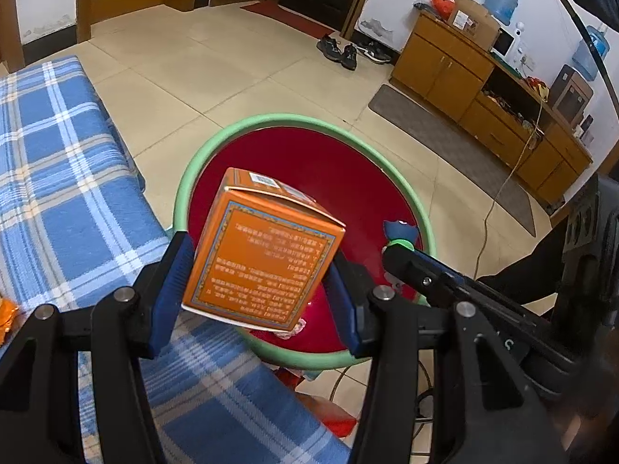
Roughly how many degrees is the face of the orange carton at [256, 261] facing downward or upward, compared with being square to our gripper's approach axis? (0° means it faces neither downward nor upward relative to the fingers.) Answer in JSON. {"direction": "up", "degrees": 8}
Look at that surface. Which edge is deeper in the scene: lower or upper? Lower
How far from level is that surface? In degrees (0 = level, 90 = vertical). 51°
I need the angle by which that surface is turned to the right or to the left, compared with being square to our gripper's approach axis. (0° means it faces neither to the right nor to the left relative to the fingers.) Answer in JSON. {"direction": "right", "degrees": 2}
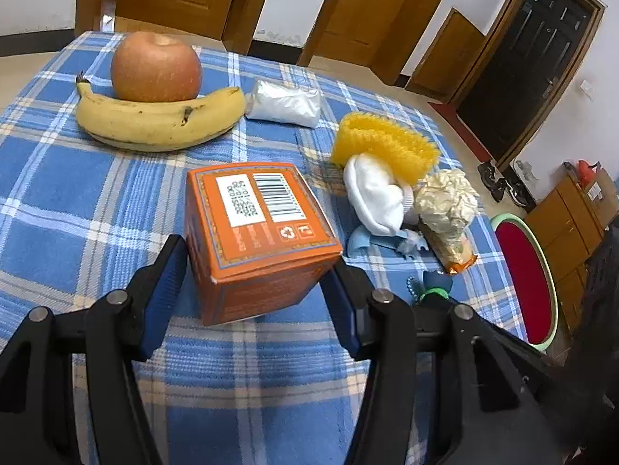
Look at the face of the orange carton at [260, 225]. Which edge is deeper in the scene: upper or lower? Upper
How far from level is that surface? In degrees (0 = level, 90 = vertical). 9°
